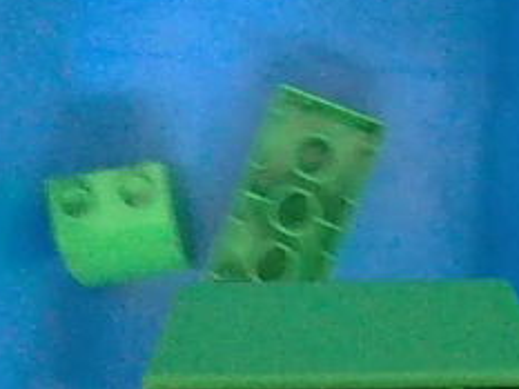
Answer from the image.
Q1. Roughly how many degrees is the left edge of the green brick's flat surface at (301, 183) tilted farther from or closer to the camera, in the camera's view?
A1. farther from the camera by 3 degrees

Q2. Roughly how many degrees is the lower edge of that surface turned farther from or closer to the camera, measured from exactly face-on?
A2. closer to the camera by 6 degrees

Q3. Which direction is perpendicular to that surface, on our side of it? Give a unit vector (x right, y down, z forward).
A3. (-0.10, -0.10, -0.99)

